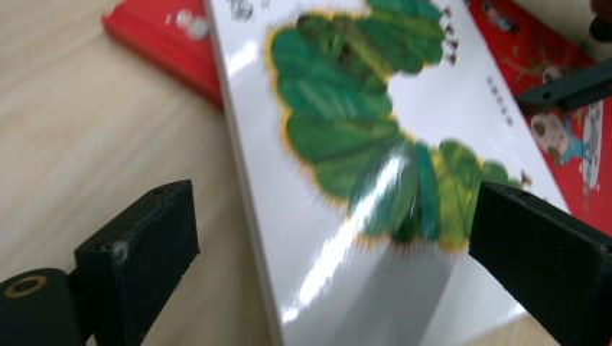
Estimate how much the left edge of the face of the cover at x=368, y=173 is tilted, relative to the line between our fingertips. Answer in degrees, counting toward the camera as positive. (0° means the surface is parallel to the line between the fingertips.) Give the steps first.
Normal (right, down, forward): (0.26, -0.32, -0.91)
Line between the fingertips: (1.00, 0.00, 0.00)
Result: 15
